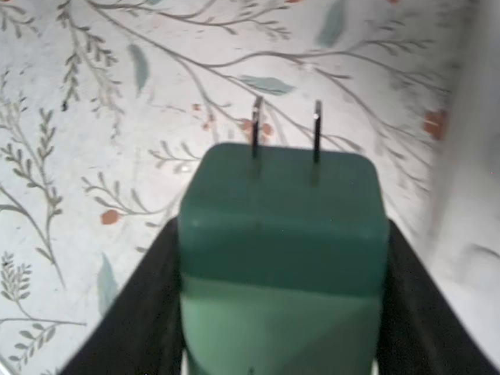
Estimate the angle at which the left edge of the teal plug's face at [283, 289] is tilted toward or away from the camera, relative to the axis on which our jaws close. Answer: 4° away
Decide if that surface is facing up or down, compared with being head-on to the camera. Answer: down
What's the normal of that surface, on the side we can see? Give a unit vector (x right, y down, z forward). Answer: (-0.13, 0.52, -0.84)
